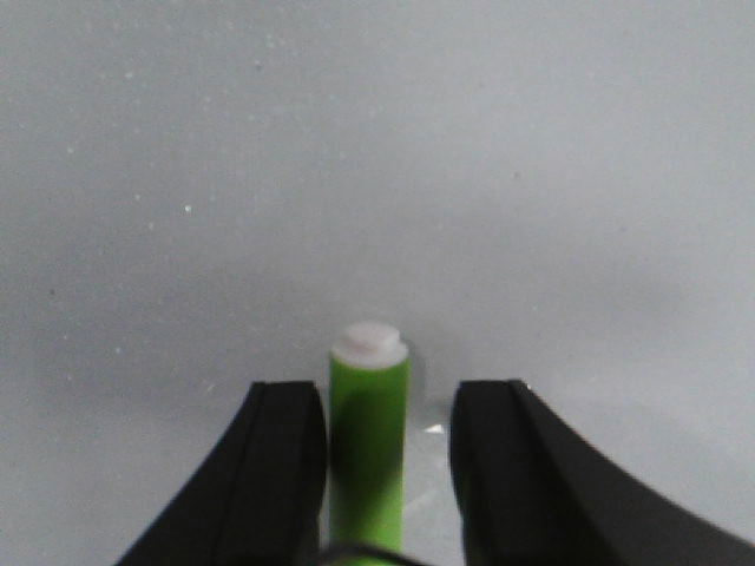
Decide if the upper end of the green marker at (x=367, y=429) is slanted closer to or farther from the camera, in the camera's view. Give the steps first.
Ends: upper (x=370, y=322); lower (x=364, y=549)
Axis, lower to upper (right, down, forward): [0.03, -0.97, -0.24]
Result: Closer
